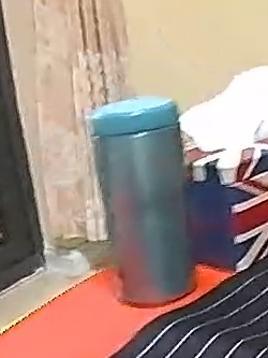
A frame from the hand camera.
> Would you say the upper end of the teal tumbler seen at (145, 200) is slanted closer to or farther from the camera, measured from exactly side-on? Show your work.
Ends: upper (132, 98); lower (160, 303)
Axis, lower to upper (right, down, forward): [-0.15, -0.95, -0.27]
Result: Closer to the camera.
